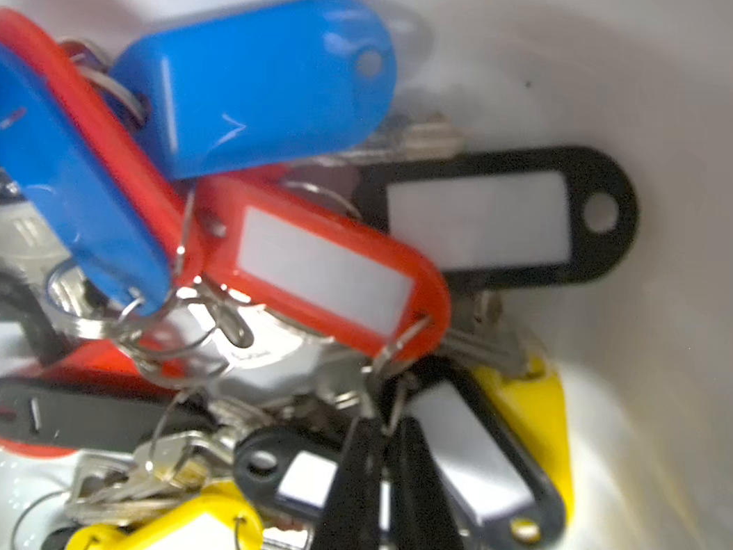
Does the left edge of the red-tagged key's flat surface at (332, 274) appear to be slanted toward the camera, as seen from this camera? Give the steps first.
Normal (right, down, forward): [-0.08, 0.47, -0.88]
Result: No.

